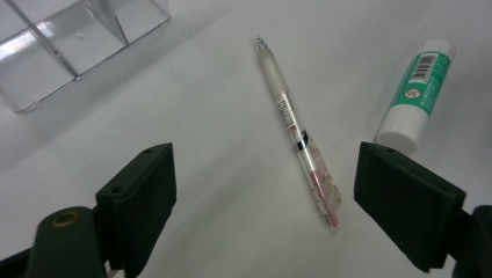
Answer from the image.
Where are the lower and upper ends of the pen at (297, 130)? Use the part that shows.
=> (340, 226) and (254, 38)
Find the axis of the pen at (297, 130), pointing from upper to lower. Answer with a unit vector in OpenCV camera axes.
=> (0.36, 0.90, -0.23)
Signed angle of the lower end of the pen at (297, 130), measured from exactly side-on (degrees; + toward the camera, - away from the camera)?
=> 12
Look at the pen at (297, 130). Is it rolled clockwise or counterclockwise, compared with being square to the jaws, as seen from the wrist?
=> Counterclockwise
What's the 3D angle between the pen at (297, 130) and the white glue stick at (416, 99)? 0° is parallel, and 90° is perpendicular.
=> 54 degrees
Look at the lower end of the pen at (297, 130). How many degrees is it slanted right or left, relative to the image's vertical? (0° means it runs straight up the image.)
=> 25 degrees right
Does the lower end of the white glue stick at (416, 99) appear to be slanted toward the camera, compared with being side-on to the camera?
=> Yep
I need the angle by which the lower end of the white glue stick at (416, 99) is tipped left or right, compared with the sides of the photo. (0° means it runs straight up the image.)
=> 23 degrees left
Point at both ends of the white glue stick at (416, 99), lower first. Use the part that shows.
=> (394, 150) and (441, 40)
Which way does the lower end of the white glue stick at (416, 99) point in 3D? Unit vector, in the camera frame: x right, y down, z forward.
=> (-0.54, 0.78, -0.33)
